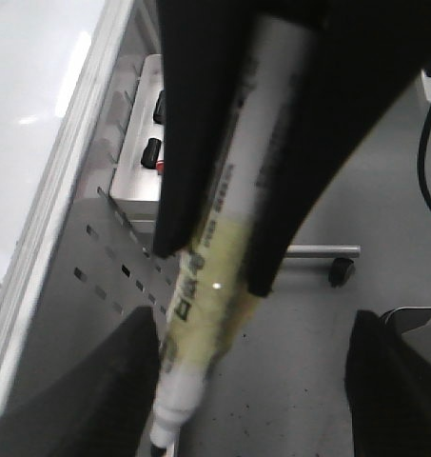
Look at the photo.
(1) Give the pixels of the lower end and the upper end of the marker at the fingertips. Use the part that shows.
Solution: [159, 456] and [288, 21]
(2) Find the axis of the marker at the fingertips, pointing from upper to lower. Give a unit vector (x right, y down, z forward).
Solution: x=-0.25, y=0.89, z=0.39
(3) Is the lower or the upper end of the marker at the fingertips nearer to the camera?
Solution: Upper.
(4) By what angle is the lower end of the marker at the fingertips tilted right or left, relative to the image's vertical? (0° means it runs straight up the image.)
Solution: Left by 17°.
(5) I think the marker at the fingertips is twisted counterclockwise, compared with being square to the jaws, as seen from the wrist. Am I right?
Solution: No.
